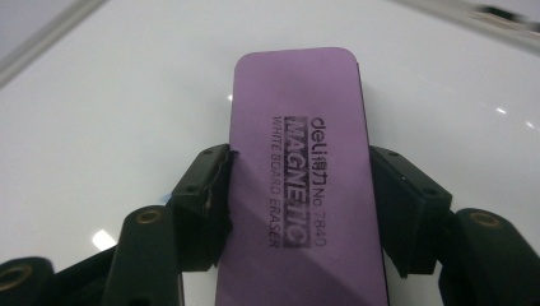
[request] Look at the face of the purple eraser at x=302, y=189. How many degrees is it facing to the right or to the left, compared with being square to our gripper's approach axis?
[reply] Left by 8°
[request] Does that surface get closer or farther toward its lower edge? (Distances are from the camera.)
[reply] Closer
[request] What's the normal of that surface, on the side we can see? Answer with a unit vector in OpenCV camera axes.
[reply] (-0.10, -0.34, -0.94)
